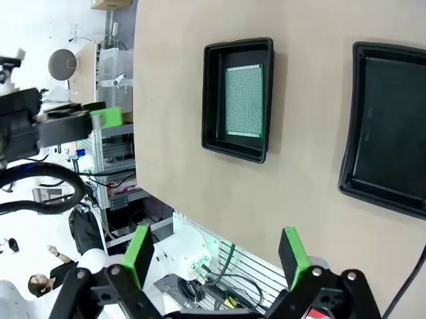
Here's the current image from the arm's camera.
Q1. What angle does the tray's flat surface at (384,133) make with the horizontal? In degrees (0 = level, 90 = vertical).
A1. 0°.

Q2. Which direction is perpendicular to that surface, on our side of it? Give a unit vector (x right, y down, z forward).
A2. [-0.70, 0.17, -0.69]

